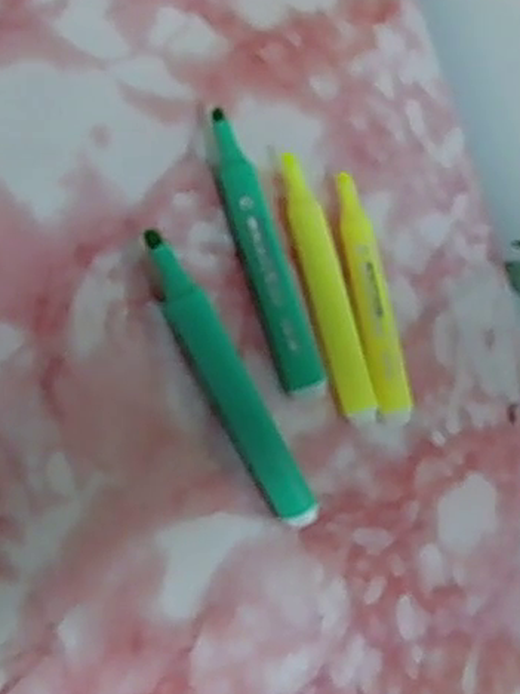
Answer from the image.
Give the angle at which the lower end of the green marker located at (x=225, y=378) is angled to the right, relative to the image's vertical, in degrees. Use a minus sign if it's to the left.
28

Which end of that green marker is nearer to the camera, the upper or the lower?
upper

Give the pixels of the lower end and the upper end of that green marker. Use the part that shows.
(x=304, y=526) and (x=147, y=231)

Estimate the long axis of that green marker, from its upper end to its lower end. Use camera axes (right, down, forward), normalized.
(0.45, 0.86, 0.23)

